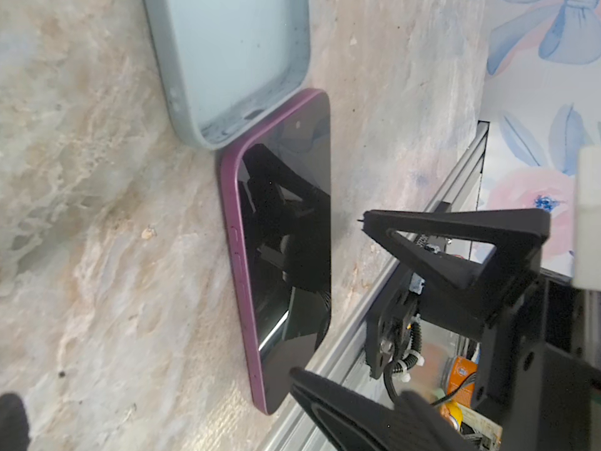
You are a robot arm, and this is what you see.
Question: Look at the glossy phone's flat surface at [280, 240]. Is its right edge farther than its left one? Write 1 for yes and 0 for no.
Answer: 1

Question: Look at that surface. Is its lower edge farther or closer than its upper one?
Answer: Farther.

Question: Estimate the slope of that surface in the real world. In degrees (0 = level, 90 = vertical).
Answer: 1 degree.

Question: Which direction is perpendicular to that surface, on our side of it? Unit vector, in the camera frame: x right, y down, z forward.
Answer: x=0.86, y=0.27, z=-0.44

